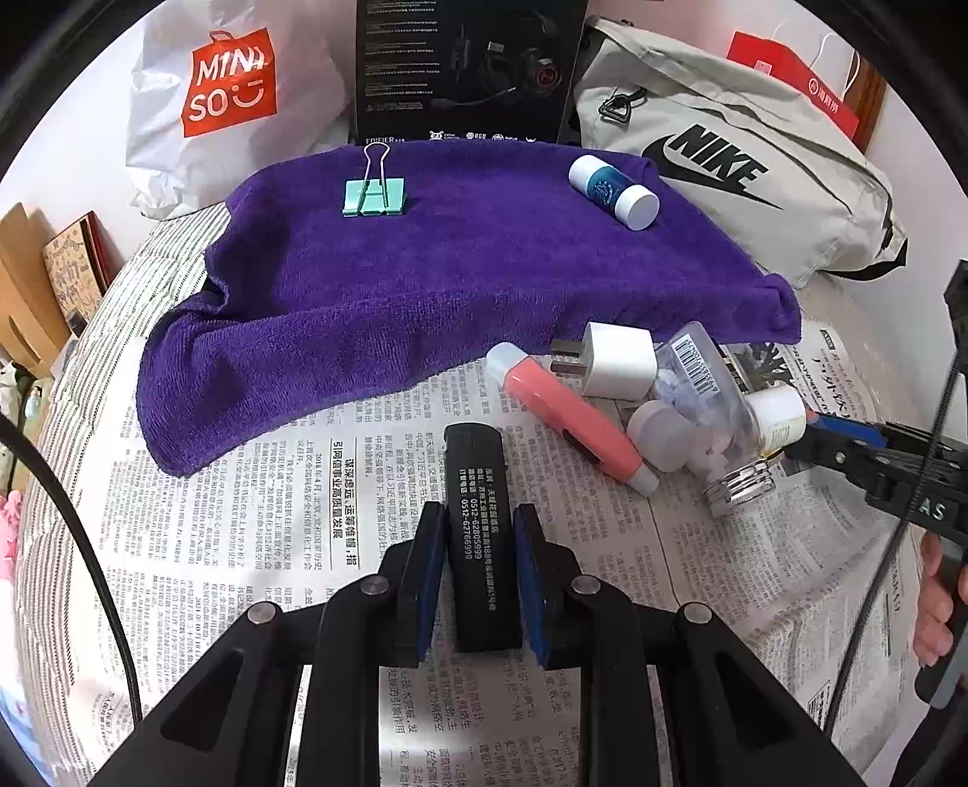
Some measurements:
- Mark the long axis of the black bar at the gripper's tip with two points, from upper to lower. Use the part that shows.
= [472, 422] and [491, 652]
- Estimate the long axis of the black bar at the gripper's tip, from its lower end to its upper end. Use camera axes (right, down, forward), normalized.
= x=-0.08, y=-0.78, z=0.63
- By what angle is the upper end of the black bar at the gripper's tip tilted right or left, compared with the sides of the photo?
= 5° left
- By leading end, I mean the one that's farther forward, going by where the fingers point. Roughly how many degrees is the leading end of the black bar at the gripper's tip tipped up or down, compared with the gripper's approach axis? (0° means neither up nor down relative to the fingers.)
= 40° up
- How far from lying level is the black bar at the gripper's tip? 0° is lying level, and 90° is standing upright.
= 6°
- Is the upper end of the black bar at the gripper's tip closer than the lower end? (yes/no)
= No
